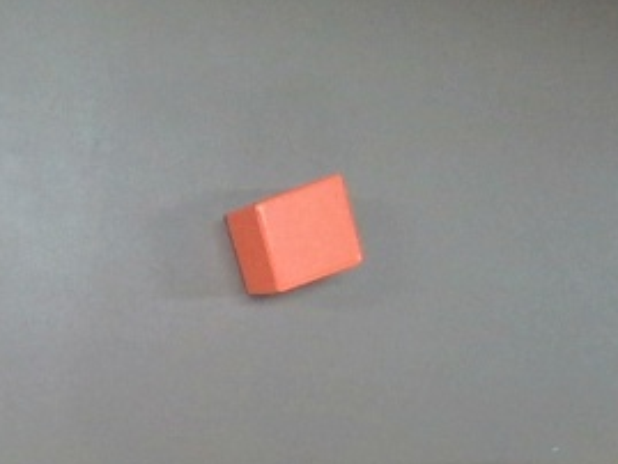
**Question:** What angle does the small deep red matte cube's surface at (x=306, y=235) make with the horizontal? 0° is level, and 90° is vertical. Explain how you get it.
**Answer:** Normal (right, down, forward): (0.39, -0.08, -0.92)
Up: (0.39, -0.09, -0.91)
Result: 1°.

